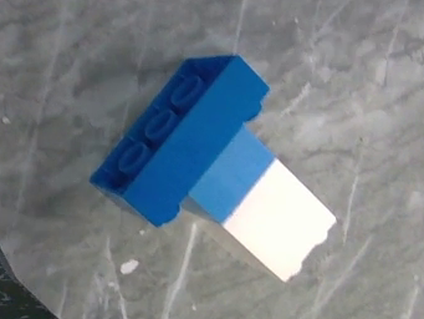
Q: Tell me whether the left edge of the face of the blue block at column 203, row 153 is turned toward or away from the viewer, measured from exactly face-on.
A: Toward the viewer
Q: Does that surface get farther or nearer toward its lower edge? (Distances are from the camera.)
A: Farther
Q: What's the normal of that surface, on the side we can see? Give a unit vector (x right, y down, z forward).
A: [0.54, 0.13, -0.83]
